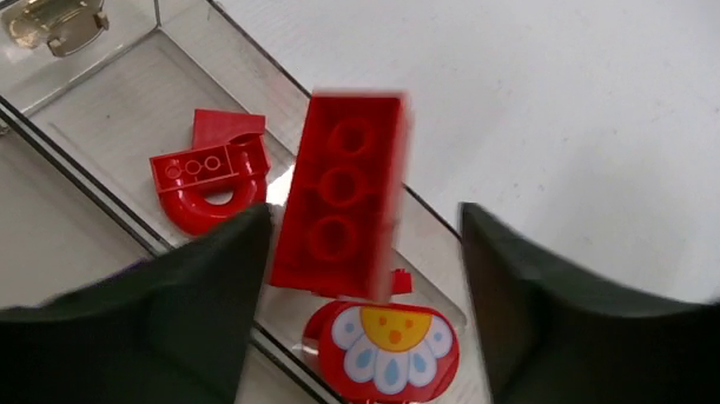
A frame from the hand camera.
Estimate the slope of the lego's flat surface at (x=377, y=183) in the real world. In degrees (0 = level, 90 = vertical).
33°.
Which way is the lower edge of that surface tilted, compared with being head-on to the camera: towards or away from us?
Towards.
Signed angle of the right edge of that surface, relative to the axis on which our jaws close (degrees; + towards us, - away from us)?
11
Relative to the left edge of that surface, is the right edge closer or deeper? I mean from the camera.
Closer.
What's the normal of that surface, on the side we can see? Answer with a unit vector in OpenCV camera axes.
(-0.24, -0.19, -0.95)
